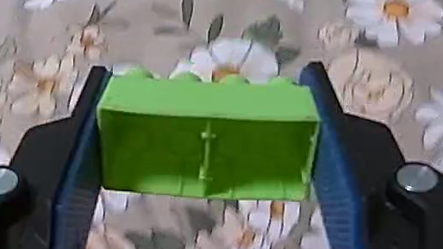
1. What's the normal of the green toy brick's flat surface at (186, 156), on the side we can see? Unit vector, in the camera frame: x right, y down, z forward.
x=-0.01, y=0.53, z=-0.85
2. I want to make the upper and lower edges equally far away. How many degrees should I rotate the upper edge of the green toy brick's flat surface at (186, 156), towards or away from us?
Turn it 36 degrees away from us
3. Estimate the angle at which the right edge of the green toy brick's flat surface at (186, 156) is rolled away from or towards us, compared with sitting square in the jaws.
3 degrees towards
